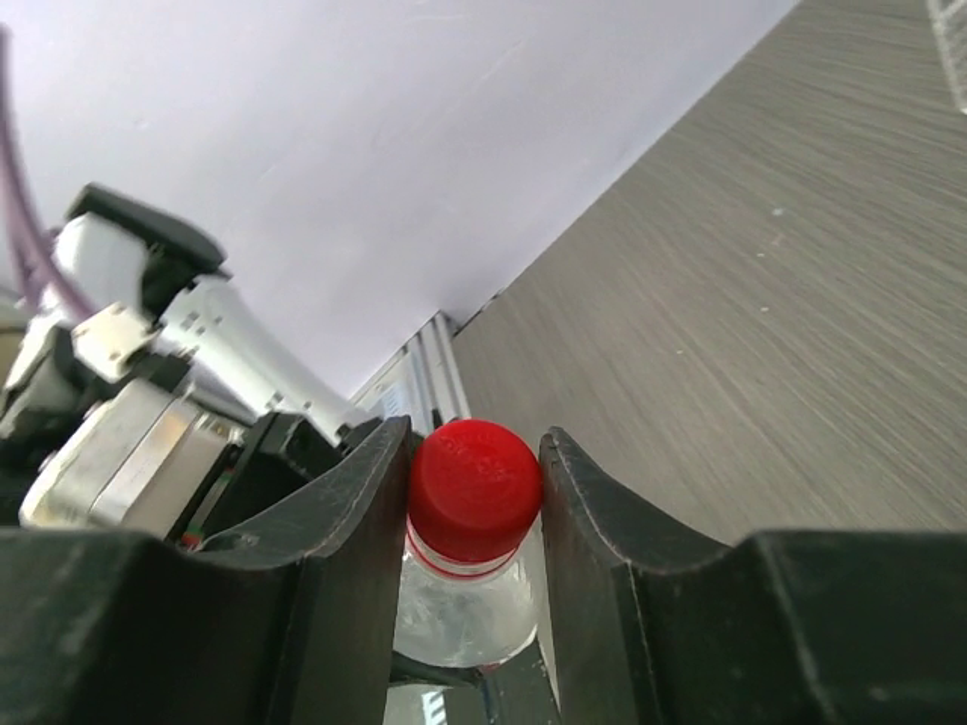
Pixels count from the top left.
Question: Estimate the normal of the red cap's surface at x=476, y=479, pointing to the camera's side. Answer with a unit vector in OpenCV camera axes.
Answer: [0.10, -0.54, -0.84]

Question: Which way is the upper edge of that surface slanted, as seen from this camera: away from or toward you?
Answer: away from me

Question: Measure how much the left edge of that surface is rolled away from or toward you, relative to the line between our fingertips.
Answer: 5 degrees toward me

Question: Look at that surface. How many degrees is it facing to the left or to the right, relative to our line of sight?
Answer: 5 degrees to the right

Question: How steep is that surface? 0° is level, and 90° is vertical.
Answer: 50 degrees

